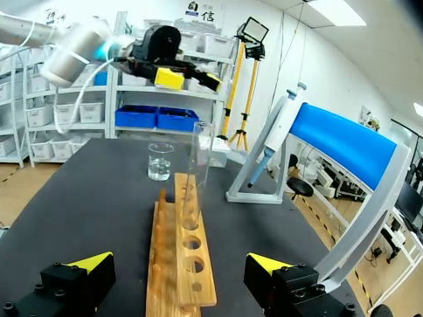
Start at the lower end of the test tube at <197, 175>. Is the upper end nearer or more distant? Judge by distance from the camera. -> nearer
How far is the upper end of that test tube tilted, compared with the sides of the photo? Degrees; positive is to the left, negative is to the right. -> -10
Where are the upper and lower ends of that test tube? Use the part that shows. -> <206, 122> and <186, 229>
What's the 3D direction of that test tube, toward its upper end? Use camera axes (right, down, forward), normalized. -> (0.19, -0.91, -0.37)
